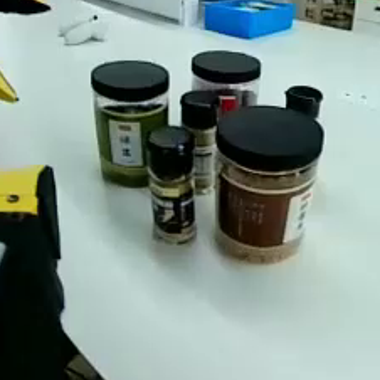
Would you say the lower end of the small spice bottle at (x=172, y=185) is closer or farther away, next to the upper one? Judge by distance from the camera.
Farther away
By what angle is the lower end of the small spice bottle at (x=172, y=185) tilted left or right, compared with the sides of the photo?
4° right
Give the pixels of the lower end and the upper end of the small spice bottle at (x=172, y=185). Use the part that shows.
(x=176, y=243) and (x=169, y=127)
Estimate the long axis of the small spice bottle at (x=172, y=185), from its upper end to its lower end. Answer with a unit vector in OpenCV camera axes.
(0.01, 0.78, 0.63)
